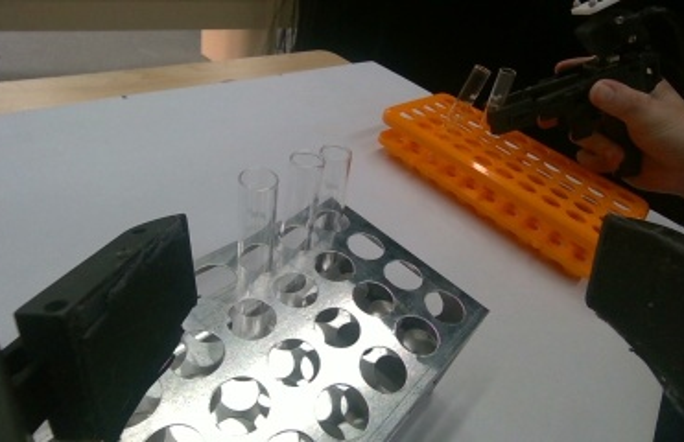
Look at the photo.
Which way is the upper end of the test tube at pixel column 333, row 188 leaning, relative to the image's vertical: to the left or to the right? To the right
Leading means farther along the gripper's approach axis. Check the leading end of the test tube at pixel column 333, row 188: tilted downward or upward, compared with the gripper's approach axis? Downward
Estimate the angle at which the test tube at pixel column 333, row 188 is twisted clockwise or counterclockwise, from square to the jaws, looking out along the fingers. Clockwise by 10°
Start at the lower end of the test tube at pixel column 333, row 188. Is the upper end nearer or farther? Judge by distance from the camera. Nearer
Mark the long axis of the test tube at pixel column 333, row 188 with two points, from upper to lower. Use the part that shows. column 340, row 146 and column 326, row 229
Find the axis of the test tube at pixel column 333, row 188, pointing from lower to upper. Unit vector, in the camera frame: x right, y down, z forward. [0.15, -0.79, -0.60]
